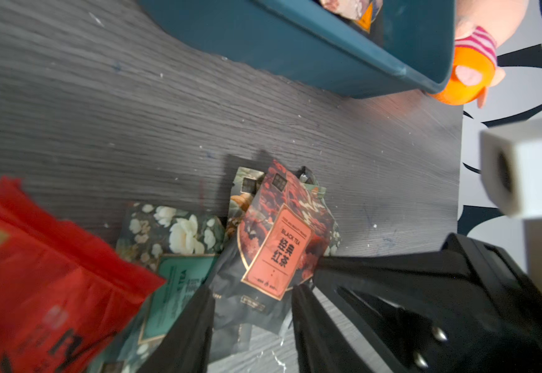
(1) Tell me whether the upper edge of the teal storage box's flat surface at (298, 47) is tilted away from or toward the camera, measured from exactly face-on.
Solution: toward
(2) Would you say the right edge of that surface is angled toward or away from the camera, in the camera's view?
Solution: toward
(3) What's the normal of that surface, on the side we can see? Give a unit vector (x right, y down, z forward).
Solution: x=-0.14, y=0.96, z=0.23
